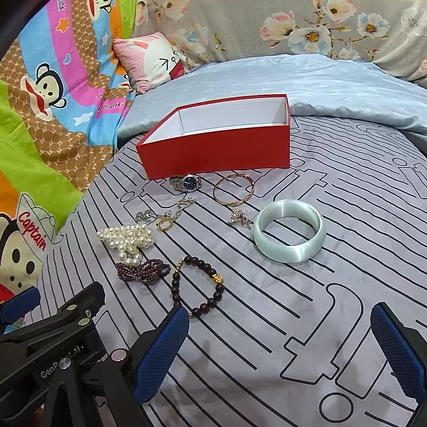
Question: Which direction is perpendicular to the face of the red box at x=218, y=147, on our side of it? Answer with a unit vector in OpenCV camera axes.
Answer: (-0.19, 0.72, -0.67)

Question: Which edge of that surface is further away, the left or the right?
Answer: left

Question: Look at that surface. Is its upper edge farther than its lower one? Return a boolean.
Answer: false

